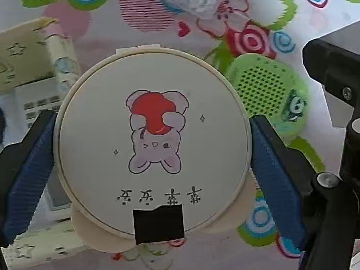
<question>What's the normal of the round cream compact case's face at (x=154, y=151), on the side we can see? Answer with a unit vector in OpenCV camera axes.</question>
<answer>[0.14, -0.06, -0.99]</answer>
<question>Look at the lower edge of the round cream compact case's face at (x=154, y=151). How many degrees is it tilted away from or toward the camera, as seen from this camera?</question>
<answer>1° toward</answer>
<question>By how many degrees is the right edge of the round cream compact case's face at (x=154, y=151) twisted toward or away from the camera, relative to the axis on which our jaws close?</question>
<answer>2° away</answer>
